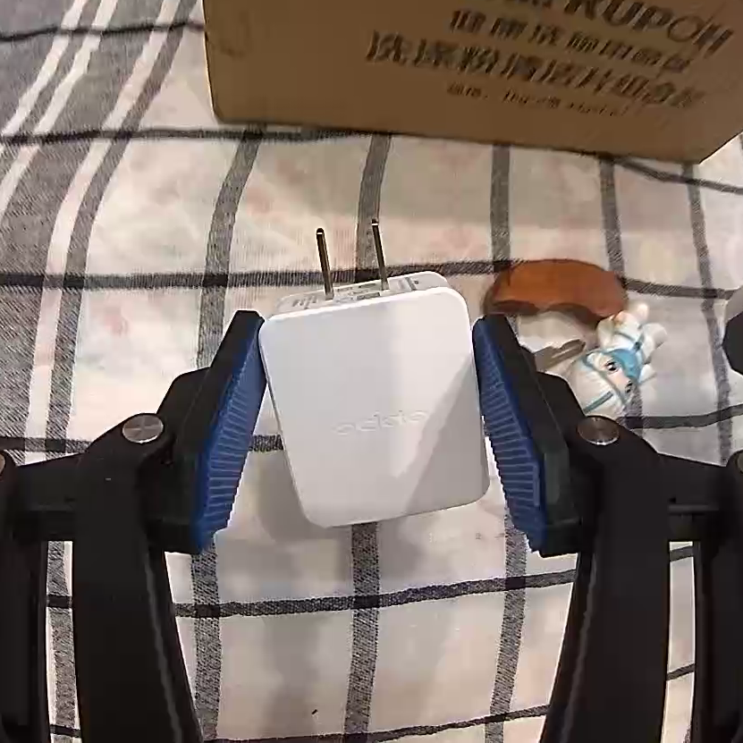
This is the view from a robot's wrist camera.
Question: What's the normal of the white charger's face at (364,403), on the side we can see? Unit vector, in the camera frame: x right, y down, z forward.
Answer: x=0.00, y=0.31, z=-0.95

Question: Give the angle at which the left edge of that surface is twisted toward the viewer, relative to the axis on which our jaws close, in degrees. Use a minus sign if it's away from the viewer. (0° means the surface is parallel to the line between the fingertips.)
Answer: -1

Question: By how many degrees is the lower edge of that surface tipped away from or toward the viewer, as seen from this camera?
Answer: Away from the viewer by 21 degrees.

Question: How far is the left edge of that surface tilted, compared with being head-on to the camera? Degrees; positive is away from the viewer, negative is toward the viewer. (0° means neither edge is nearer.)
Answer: 1

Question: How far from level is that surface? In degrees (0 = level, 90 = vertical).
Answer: 27 degrees.

